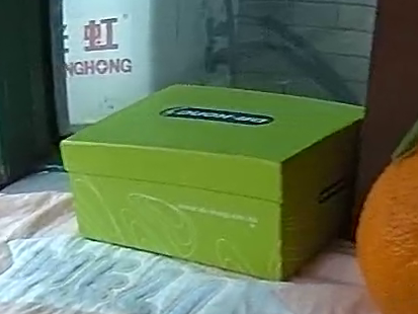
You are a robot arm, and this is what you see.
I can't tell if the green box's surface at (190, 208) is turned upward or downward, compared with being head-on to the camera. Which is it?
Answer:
down
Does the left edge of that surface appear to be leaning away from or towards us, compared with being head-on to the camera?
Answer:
away
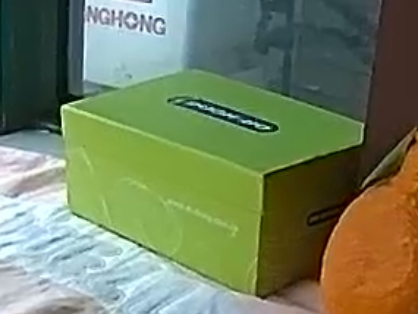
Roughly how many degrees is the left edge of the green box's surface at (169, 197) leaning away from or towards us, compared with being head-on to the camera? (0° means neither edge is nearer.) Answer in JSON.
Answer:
{"direction": "away", "degrees": 50}
